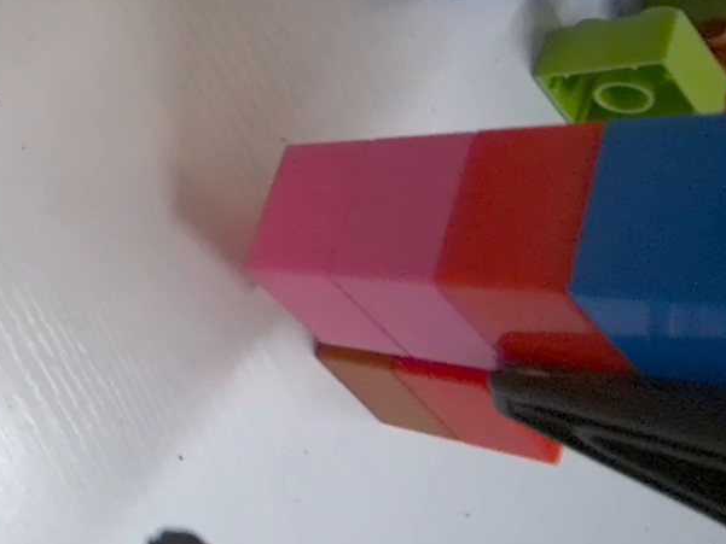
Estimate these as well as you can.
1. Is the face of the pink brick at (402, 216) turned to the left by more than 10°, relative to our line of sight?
yes
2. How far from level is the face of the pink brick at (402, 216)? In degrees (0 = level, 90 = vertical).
86°
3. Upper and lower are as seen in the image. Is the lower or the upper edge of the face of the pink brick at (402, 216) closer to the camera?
lower
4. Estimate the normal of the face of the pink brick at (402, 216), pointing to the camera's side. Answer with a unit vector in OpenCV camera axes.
x=-0.43, y=-0.45, z=-0.78
